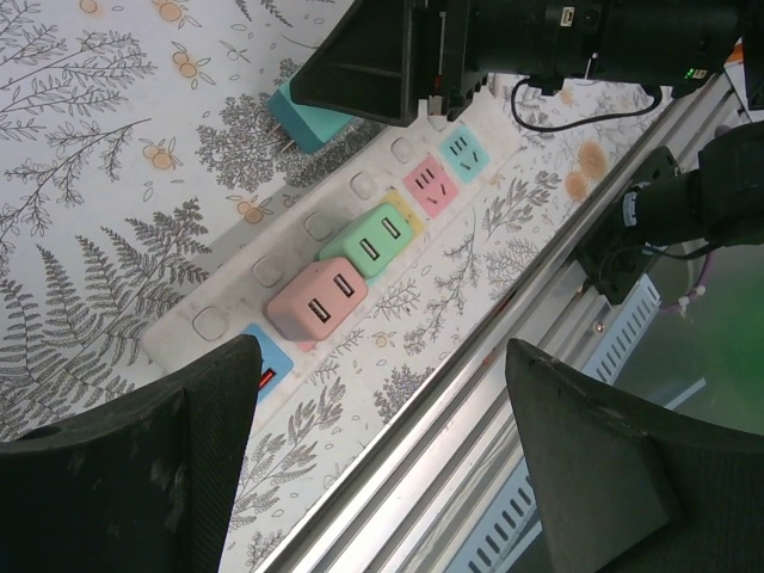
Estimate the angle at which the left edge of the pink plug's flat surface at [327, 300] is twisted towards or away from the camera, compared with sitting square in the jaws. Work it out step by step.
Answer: Normal (right, down, forward): (0.50, -0.10, -0.86)
Line between the fingertips: (1.00, 0.00, -0.01)
Result: Towards the camera by 31°
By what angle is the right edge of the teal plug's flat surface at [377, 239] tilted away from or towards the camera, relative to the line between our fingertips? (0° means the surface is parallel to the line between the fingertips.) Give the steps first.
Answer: Normal (right, down, forward): (0.48, -0.14, -0.87)
Line between the fingertips: (1.00, 0.00, -0.01)
Result: Away from the camera by 29°
